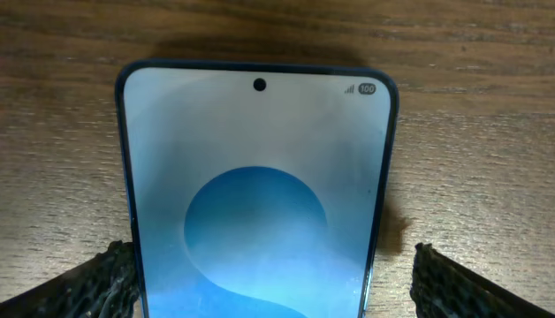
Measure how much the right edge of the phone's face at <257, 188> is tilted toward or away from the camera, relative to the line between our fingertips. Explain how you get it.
Normal (right, down, forward): x=0.02, y=0.28, z=-0.96
Line between the fingertips: x=1.00, y=0.01, z=-0.02
Result: 2° away from the camera
